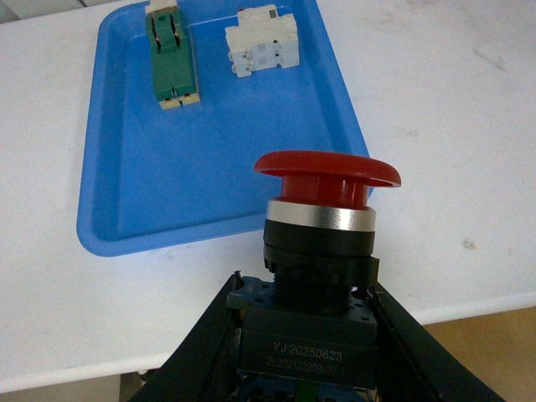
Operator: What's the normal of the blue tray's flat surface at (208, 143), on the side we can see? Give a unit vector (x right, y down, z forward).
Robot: (-0.12, -0.43, -0.90)
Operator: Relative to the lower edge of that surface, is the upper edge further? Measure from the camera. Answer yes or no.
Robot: Yes
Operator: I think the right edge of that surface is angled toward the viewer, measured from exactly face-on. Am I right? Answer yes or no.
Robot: Yes
